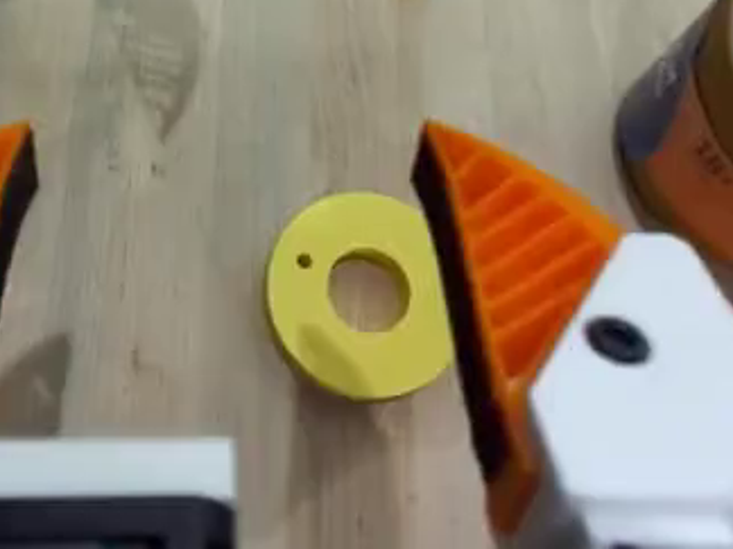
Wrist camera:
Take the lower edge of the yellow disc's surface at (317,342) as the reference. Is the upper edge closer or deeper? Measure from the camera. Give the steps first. Normal (right, down, forward): (0.27, -0.25, -0.93)
Result: Deeper.
